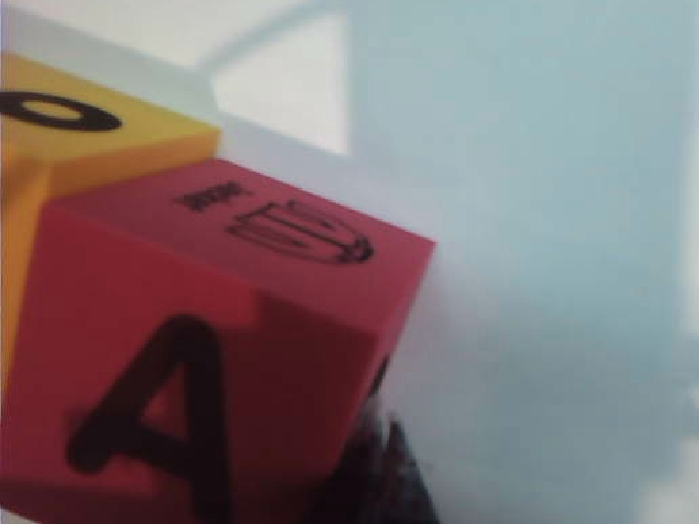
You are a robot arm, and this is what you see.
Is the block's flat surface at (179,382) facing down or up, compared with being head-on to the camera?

Down.

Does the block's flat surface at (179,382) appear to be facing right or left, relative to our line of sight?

Left.

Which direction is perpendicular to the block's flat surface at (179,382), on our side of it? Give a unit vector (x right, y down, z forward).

(-0.24, 0.25, -0.94)

